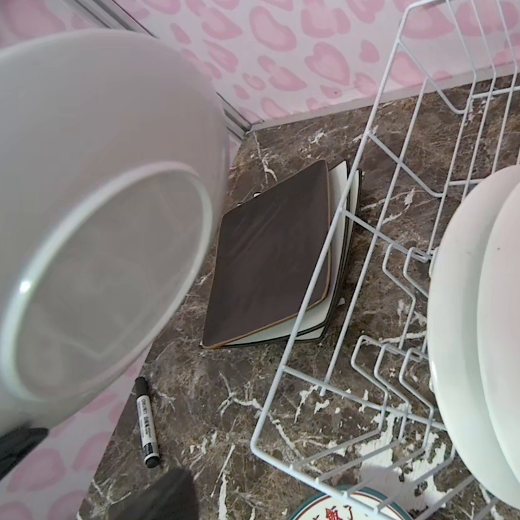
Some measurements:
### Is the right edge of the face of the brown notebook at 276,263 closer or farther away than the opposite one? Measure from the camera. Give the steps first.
Normal (right, down, forward): [-0.71, -0.42, -0.57]
Result: Closer

